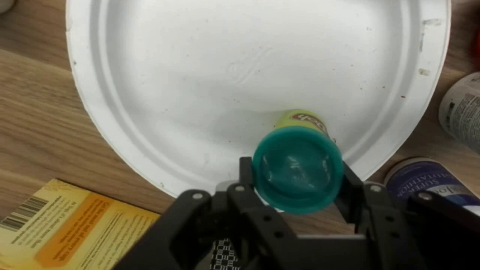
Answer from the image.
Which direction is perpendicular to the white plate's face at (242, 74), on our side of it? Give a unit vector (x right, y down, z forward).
[-0.08, 0.41, -0.91]
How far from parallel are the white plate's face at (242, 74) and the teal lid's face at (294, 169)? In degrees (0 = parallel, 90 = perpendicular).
16°
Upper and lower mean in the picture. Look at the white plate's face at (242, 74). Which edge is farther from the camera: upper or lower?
the lower edge
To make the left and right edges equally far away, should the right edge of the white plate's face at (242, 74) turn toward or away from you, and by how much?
turn it 4° away from me
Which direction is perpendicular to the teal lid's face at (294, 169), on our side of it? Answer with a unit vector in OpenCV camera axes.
[-0.15, 0.15, -0.98]
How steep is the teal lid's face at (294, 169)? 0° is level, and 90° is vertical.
17°
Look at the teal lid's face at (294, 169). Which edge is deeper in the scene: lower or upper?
the lower edge
